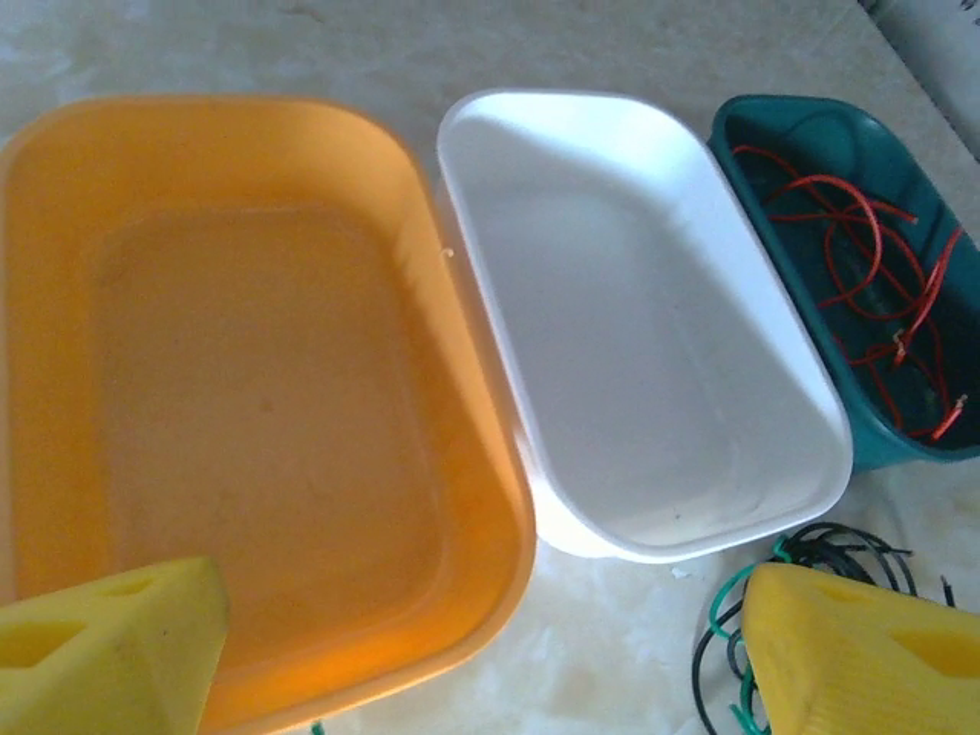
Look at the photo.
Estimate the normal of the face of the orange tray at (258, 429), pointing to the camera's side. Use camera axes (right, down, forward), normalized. x=0.29, y=-0.42, z=-0.86
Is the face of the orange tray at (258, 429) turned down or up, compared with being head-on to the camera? up
